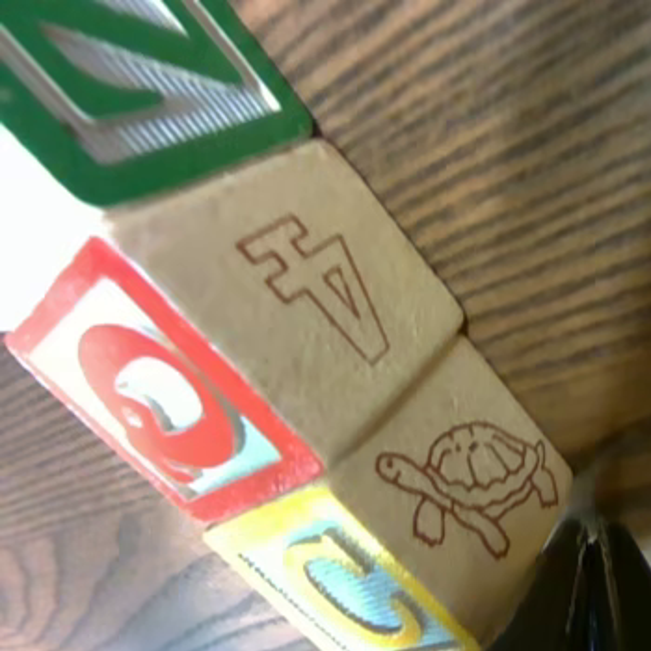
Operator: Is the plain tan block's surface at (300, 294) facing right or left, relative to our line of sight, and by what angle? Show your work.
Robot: Normal (right, down, forward): [0.49, -0.35, -0.80]
Result: Right by 30°
